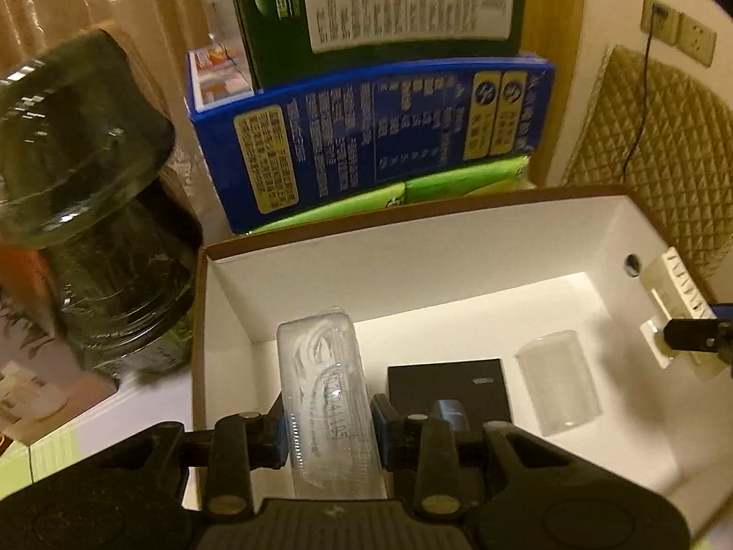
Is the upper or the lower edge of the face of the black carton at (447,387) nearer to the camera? the lower edge
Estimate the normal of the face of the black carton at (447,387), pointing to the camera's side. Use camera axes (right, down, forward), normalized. (0.00, -0.64, -0.77)
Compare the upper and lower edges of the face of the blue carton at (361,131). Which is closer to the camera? the upper edge
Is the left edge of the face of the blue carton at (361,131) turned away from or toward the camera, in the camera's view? toward the camera
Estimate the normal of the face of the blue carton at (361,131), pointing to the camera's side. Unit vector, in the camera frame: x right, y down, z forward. (0.41, 0.69, -0.60)
